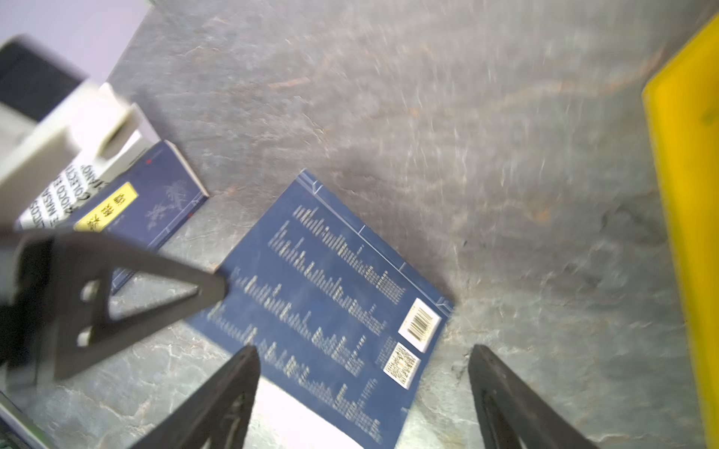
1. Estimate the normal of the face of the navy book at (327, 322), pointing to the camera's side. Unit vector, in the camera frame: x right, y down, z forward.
(0.35, -0.20, -0.91)
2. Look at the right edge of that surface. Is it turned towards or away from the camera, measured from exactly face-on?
away from the camera
